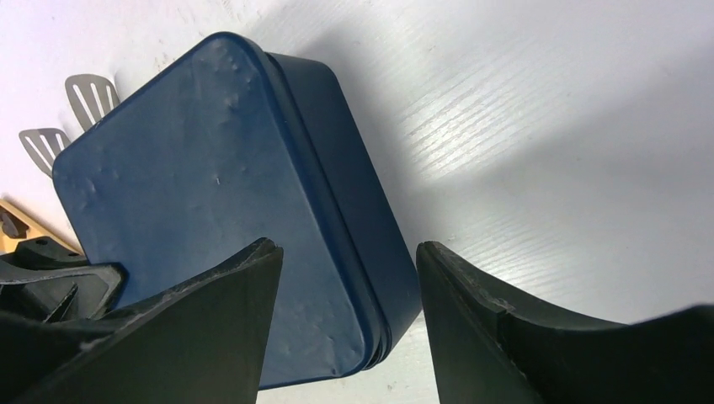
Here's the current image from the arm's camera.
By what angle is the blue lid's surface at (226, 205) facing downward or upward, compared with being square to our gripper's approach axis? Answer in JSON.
{"direction": "up", "degrees": 38}
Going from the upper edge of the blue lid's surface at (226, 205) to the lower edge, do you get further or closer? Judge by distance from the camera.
further
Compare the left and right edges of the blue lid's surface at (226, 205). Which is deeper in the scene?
left
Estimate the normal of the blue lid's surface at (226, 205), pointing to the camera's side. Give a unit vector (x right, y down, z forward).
[-0.38, 0.19, -0.90]
